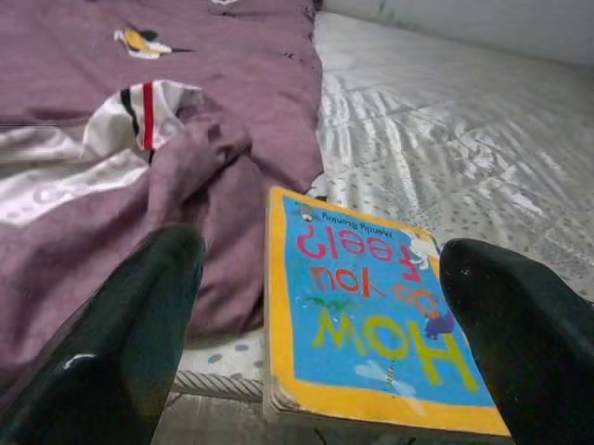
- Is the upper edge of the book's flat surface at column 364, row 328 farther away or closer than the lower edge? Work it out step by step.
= Normal (right, down, forward): x=0.36, y=-0.75, z=-0.56
Result: Farther away.
